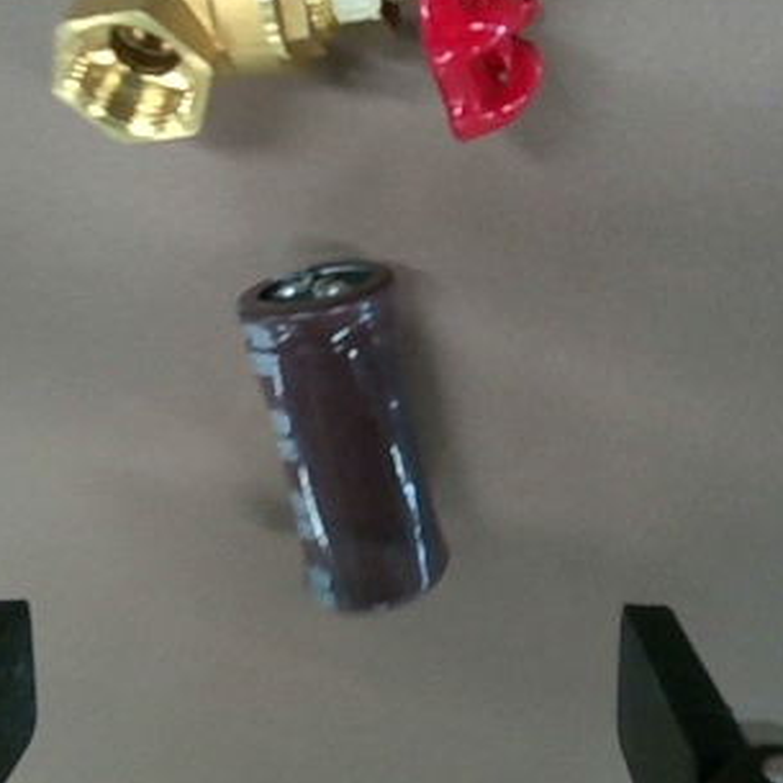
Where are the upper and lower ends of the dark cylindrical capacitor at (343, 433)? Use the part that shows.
(314, 265) and (374, 609)
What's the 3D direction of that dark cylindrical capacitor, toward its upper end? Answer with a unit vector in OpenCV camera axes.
[-0.15, -0.92, -0.36]
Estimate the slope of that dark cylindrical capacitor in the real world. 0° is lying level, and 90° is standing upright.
2 deg.
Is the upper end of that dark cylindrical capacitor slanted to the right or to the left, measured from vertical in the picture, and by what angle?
10 deg to the left.
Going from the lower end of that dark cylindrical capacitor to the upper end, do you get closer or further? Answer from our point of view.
Closer.
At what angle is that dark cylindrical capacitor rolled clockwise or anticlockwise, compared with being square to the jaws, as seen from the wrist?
7 deg anticlockwise.
